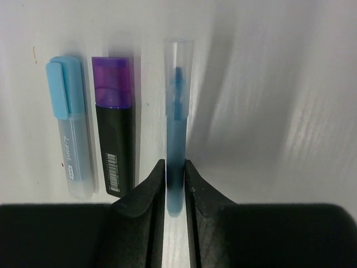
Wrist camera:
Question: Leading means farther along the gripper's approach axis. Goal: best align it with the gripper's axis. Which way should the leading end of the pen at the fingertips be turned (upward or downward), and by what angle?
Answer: turn it 49 degrees down

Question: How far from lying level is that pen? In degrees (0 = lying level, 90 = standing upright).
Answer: 9 degrees

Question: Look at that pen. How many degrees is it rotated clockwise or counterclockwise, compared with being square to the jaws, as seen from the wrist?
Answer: 3 degrees CW

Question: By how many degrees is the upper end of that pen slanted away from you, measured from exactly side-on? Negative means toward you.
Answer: -8

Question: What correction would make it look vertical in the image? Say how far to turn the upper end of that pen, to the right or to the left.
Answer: turn it 2 degrees left

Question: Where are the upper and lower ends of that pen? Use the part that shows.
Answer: (179, 39) and (174, 216)

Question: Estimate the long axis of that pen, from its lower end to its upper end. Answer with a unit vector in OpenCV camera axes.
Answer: (0.03, -0.99, -0.14)

